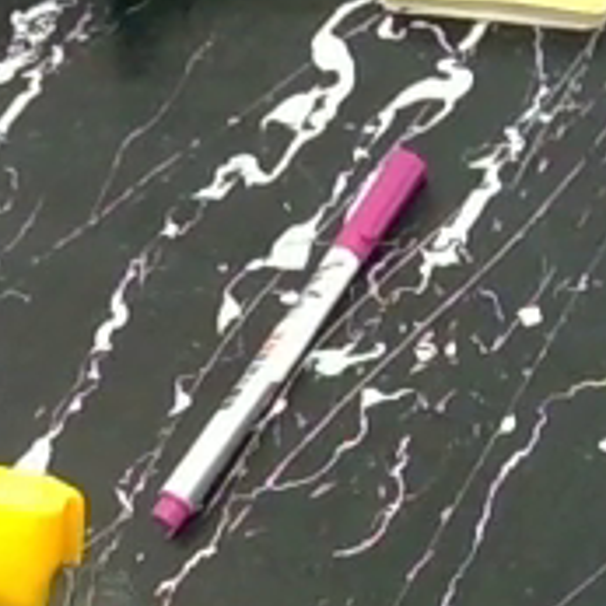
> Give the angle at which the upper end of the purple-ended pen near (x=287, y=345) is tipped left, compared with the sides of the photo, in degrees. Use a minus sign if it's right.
-34
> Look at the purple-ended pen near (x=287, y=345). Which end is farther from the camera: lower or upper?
upper
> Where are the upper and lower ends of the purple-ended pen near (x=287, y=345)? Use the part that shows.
(x=416, y=155) and (x=161, y=528)
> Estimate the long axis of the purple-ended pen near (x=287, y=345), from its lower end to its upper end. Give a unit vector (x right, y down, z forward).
[0.51, -0.75, 0.43]
